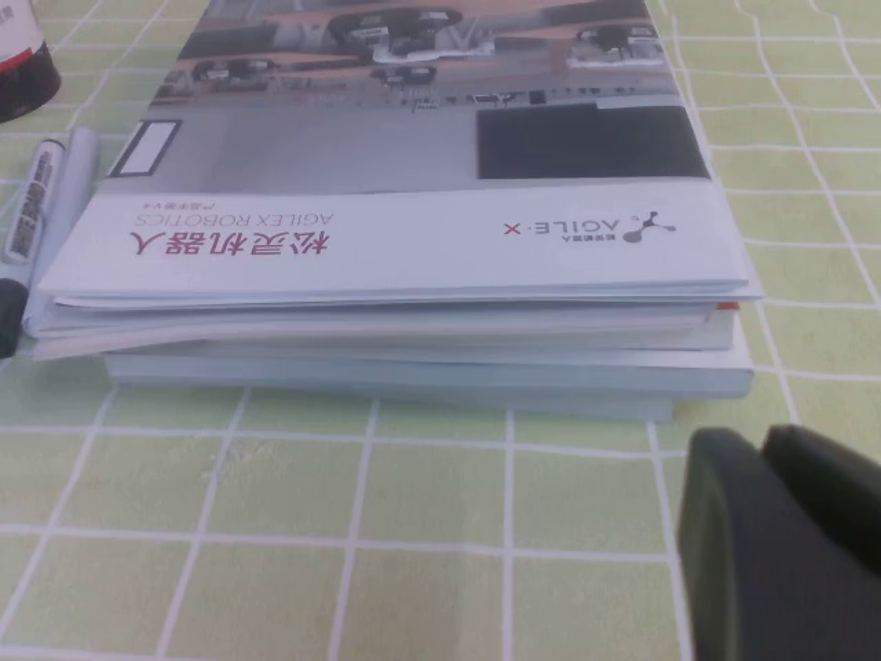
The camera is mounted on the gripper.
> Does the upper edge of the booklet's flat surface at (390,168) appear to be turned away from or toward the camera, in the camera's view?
Away from the camera.
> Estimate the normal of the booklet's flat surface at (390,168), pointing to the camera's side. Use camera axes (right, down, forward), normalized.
x=-0.04, y=-0.73, z=-0.68
